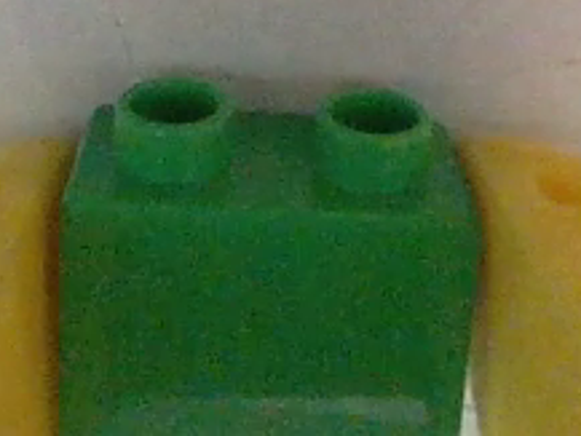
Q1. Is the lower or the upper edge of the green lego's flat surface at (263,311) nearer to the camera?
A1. the upper edge

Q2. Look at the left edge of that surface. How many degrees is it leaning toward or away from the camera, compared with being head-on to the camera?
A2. 4 degrees toward the camera

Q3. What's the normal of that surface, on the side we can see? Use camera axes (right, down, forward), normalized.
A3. (0.08, 0.52, -0.85)

